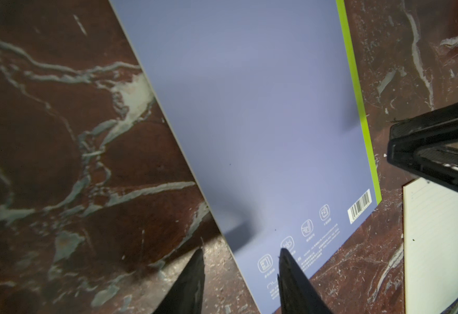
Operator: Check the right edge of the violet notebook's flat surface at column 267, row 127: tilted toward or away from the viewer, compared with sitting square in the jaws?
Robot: away
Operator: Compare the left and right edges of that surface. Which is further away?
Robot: right
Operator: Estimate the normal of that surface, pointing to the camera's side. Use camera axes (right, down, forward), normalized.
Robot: (0.33, 0.09, -0.94)
